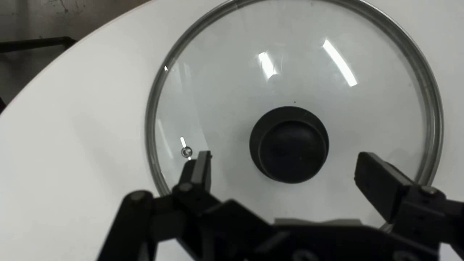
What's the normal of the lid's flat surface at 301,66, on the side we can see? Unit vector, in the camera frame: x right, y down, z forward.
(-0.13, 0.14, -0.98)
